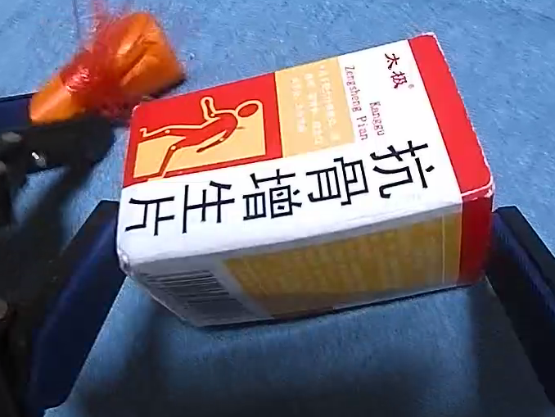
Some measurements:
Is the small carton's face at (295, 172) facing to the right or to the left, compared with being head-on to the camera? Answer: to the left
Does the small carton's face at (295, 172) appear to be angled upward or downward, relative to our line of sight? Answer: upward
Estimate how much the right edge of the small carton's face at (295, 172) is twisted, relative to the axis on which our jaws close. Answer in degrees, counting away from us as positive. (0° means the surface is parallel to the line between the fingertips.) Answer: -13
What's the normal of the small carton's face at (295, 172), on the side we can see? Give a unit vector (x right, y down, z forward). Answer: x=-0.26, y=-0.46, z=-0.85
